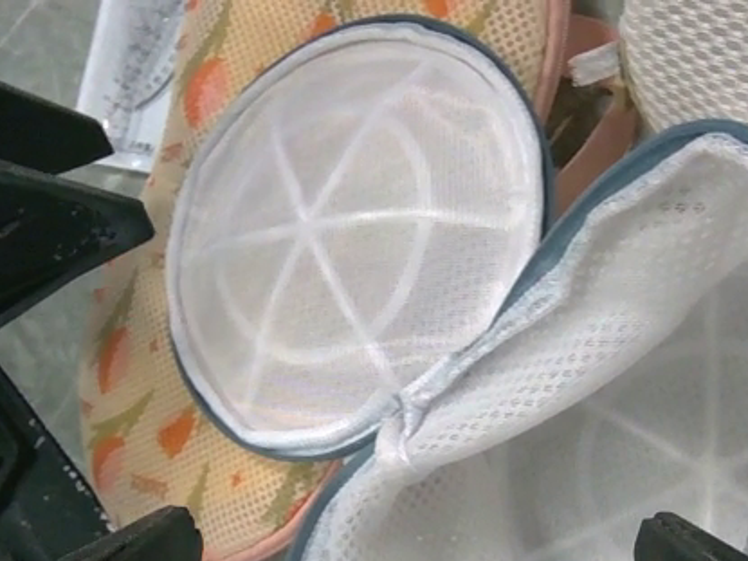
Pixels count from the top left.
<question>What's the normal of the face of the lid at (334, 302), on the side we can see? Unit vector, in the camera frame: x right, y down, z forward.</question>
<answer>(-0.59, -0.21, -0.78)</answer>
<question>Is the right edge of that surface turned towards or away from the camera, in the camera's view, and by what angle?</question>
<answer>40° towards.</answer>
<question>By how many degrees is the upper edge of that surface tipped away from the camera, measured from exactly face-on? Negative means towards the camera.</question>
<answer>14</answer>
